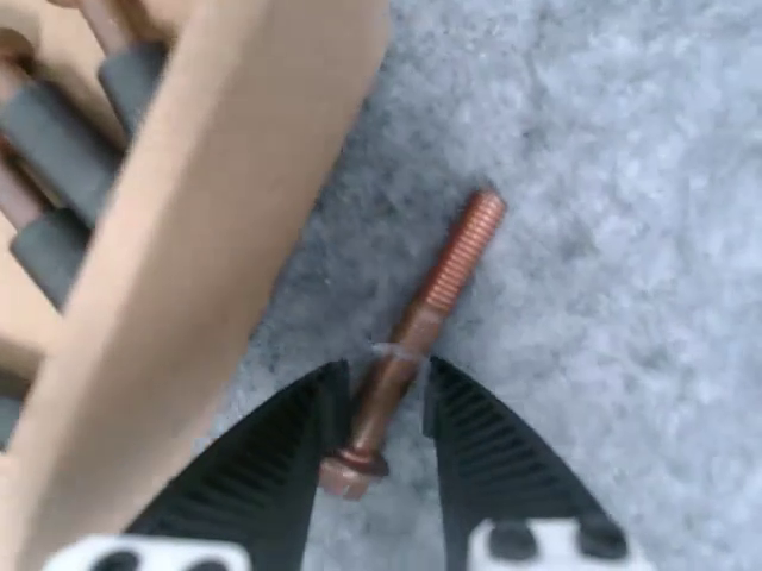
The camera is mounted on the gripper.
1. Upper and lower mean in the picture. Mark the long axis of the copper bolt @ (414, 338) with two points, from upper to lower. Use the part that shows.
(494, 190) and (332, 491)
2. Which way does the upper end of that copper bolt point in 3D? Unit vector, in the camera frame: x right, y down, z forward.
x=0.46, y=-0.88, z=-0.08
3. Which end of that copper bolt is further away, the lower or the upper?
lower
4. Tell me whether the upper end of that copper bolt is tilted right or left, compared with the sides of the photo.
right
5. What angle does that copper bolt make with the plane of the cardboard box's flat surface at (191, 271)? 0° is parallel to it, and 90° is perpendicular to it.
0°
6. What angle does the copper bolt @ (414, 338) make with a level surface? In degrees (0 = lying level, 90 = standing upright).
4°
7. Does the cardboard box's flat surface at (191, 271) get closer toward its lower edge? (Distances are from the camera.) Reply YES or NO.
NO
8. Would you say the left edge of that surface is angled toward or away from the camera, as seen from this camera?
toward
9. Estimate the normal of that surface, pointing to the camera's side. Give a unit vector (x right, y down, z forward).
x=0.88, y=0.47, z=-0.07
